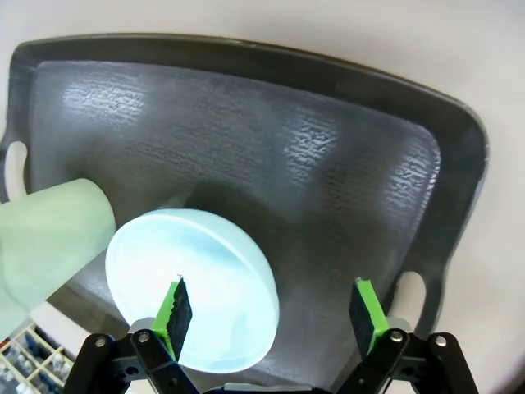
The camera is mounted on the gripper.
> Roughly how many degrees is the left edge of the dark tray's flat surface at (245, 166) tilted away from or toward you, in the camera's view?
19° away
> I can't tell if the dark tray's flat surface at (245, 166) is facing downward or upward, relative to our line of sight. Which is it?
down
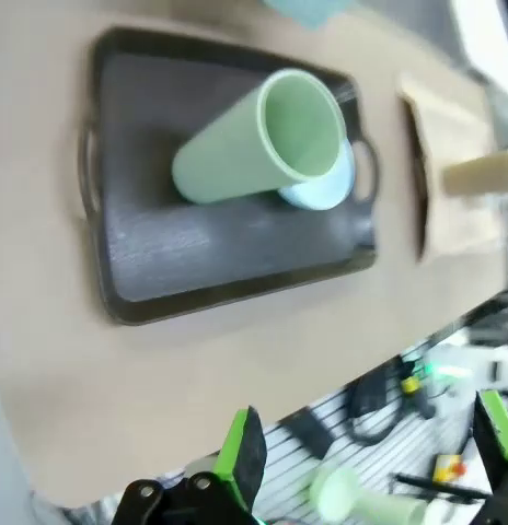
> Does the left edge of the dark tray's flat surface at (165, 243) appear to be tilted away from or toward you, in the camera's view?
toward
